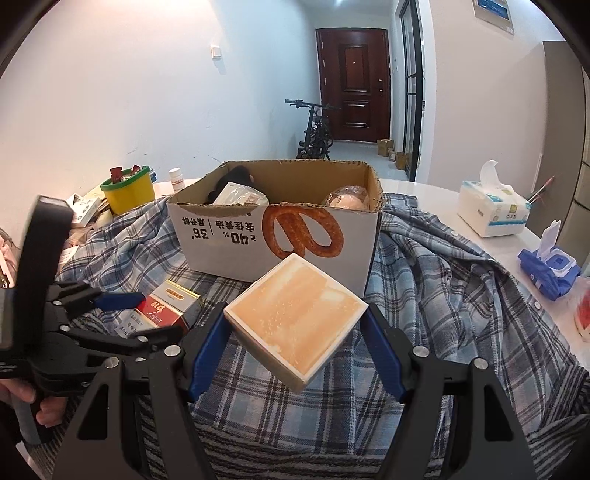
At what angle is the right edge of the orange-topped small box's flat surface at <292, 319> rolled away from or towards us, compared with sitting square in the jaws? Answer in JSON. {"direction": "away", "degrees": 2}
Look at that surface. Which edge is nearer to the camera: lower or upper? lower
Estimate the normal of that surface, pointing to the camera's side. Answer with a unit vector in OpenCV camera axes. (0.04, -0.69, -0.72)
